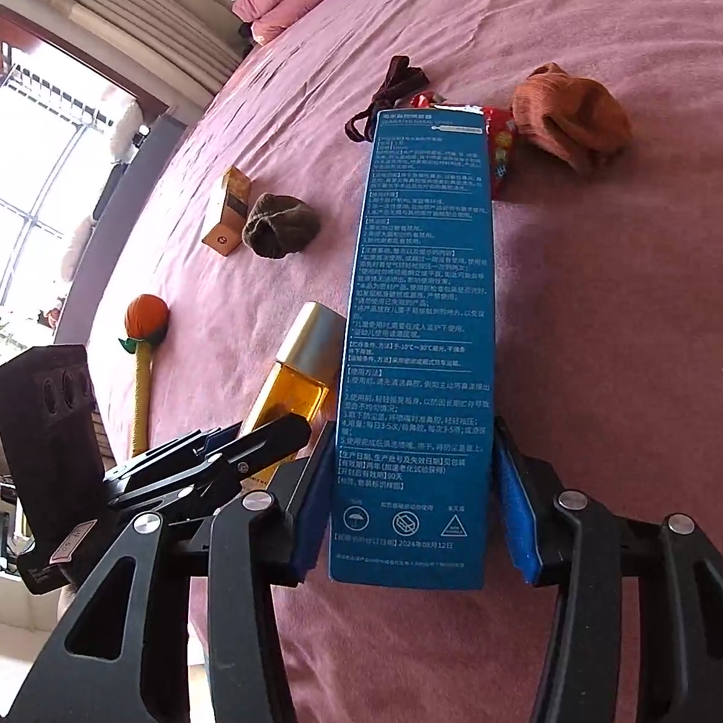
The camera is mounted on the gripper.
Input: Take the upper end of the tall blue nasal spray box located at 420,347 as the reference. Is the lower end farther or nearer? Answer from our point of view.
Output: Nearer
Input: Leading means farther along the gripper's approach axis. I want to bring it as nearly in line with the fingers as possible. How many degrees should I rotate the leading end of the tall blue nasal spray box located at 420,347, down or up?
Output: Turn it 59 degrees down
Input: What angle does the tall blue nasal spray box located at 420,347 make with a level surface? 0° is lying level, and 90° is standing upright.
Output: 5 degrees
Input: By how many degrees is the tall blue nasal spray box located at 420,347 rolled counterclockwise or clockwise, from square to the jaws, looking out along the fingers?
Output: 3 degrees clockwise
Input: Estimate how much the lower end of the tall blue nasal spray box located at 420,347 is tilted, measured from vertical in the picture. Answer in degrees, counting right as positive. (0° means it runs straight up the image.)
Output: -3
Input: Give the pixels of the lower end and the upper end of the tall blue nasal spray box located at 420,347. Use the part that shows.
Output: 408,589 and 430,105
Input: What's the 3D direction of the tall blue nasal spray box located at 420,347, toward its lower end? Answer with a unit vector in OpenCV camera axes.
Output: x=-0.08, y=0.98, z=-0.20
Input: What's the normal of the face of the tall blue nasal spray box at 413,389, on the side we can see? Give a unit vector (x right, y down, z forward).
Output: x=-0.20, y=-0.22, z=-0.96
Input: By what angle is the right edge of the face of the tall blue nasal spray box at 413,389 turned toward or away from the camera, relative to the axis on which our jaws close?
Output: 4 degrees toward the camera
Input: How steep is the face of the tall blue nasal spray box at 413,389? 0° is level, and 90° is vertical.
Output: 31 degrees
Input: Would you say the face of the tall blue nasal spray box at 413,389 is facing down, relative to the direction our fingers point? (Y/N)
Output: N
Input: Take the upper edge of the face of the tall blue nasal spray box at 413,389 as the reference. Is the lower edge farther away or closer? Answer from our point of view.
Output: Closer
